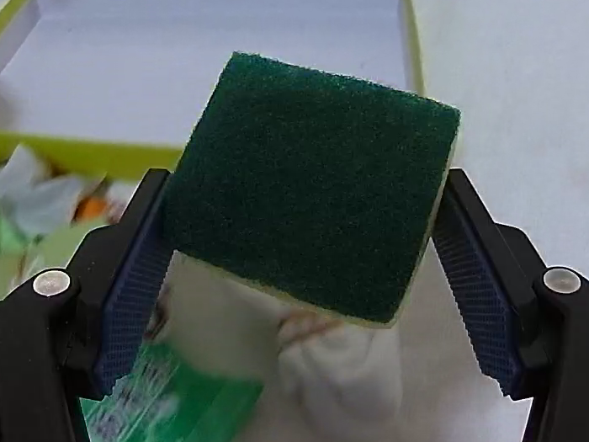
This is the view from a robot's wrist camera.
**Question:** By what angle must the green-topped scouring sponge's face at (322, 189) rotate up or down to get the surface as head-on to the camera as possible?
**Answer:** Turn it down by 13 deg

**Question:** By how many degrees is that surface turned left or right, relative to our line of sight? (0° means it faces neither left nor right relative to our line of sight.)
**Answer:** Left by 5 deg

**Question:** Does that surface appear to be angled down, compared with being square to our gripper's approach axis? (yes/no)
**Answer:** No

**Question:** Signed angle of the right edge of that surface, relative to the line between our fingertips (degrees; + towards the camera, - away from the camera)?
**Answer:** 8

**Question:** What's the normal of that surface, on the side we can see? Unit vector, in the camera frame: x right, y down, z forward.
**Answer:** (-0.14, -0.17, -0.98)

